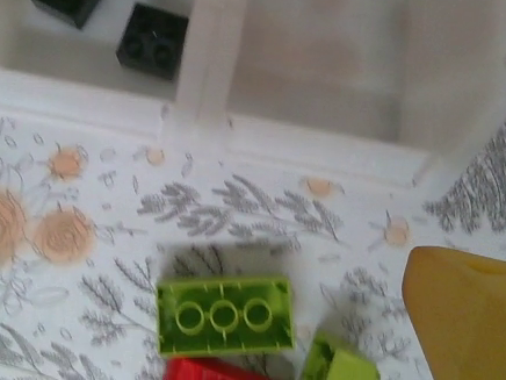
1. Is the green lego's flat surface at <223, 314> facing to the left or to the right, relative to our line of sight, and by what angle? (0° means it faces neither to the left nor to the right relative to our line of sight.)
To the right by 5 degrees
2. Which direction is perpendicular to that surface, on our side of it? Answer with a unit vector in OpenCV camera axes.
[0.15, -0.08, -0.99]
